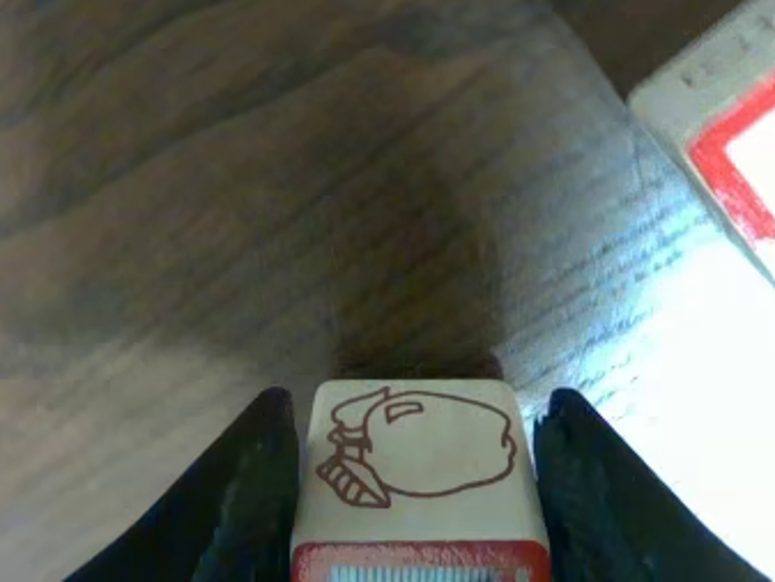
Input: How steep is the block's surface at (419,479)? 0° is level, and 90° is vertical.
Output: 83°
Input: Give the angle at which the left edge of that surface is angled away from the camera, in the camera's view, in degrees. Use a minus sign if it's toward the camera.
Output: 3
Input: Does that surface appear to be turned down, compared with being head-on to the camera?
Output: No
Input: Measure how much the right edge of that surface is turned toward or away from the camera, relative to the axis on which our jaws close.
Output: 3° toward
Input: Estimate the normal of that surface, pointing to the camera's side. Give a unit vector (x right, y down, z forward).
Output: x=-0.06, y=-0.87, z=-0.48
